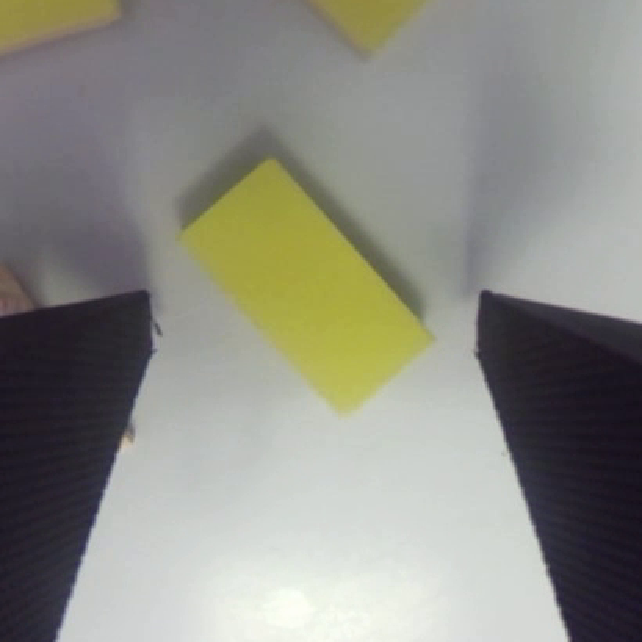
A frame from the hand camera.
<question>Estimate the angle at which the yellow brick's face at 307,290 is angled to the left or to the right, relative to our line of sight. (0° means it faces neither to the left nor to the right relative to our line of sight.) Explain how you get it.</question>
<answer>Normal (right, down, forward): x=0.08, y=0.19, z=-0.98
Result: to the right by 4 degrees</answer>
